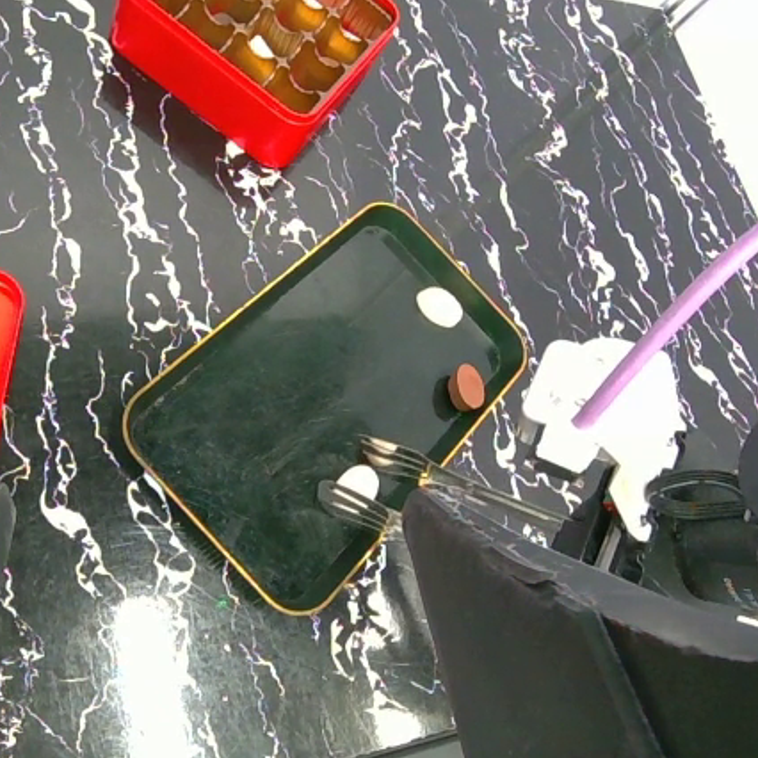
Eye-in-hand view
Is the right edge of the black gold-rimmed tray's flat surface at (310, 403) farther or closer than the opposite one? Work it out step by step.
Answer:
Normal (right, down, forward): (0.49, -0.36, -0.79)
Result: Farther
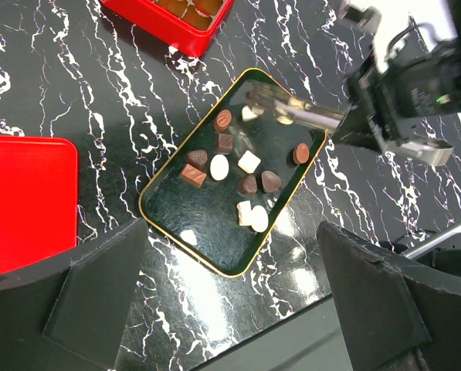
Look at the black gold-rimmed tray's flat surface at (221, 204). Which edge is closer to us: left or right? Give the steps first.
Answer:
Normal (right, down, forward): (0.31, -0.22, -0.92)
Result: Left
